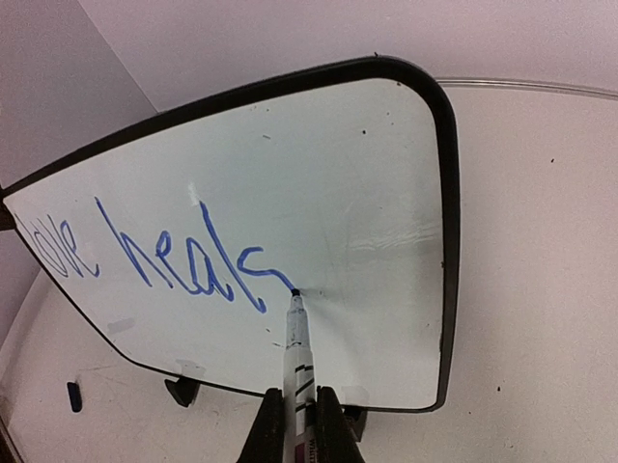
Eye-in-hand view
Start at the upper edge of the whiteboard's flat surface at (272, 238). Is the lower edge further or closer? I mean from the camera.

Further

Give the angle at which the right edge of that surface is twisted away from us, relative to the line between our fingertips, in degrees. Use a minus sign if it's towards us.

-16

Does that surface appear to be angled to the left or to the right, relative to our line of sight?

Left

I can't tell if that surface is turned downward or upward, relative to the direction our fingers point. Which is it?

Down

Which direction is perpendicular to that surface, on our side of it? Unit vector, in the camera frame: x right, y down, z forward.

(-0.26, 0.62, -0.74)

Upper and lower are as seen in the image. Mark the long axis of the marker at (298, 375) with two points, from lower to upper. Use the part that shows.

(301, 462) and (296, 288)

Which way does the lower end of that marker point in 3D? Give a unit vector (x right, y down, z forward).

(0.05, 0.43, -0.90)

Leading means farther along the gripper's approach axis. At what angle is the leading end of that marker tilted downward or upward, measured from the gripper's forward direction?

Down by 1°

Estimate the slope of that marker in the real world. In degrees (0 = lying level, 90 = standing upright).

25°

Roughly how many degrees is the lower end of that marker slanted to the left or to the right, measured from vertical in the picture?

Right by 2°

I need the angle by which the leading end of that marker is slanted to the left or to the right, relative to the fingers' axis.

Left by 2°

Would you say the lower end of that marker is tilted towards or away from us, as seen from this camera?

Towards

